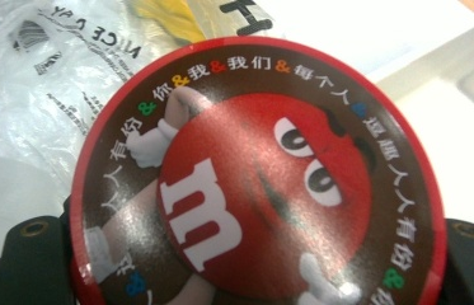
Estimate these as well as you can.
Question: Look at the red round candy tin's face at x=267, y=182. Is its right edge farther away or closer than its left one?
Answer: farther away

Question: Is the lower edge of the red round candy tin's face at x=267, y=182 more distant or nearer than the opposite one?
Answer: nearer

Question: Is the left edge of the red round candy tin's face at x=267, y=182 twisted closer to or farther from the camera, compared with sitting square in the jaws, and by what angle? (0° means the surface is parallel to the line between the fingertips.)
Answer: 0°

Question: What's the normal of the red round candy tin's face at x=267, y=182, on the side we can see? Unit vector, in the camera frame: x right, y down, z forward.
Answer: [0.12, -0.29, -0.95]

